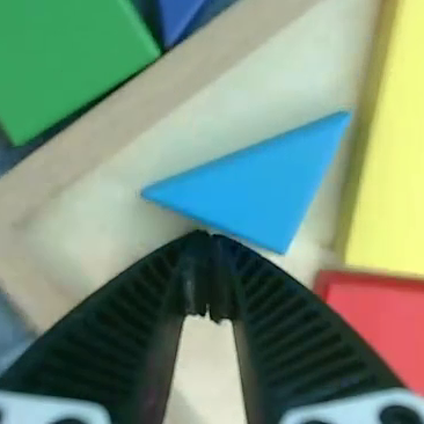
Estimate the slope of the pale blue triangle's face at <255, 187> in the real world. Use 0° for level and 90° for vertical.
1°.
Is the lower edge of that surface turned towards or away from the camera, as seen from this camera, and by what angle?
14° away from the camera.
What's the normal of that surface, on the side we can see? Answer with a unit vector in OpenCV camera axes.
x=0.04, y=0.28, z=-0.96
